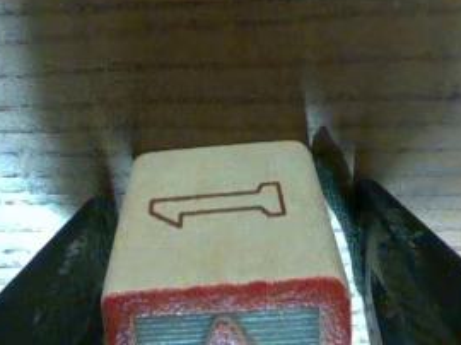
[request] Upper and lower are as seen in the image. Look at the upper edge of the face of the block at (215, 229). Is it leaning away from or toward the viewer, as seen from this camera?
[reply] Away.
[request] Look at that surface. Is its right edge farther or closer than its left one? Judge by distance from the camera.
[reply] Closer.
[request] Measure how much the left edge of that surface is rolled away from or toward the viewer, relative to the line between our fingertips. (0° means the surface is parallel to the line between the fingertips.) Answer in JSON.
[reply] {"direction": "away", "degrees": 6}
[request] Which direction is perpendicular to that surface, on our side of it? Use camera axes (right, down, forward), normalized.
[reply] [-0.09, -0.78, -0.62]
